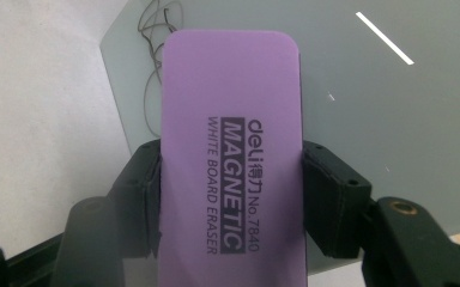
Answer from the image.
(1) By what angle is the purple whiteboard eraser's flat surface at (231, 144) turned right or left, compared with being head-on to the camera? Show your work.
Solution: Normal (right, down, forward): (0.14, -0.04, -0.99)
Result: right by 8 degrees
